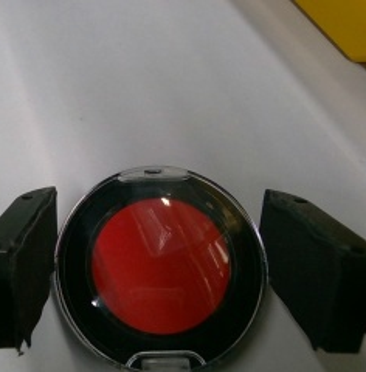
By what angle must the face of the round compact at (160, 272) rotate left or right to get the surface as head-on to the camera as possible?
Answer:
turn it 1° left
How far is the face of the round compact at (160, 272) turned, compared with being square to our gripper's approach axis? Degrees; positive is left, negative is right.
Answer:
7
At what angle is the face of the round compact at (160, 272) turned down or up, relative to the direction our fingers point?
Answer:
39° up
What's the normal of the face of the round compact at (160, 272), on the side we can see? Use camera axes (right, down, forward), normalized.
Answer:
[0.08, -0.35, -0.93]
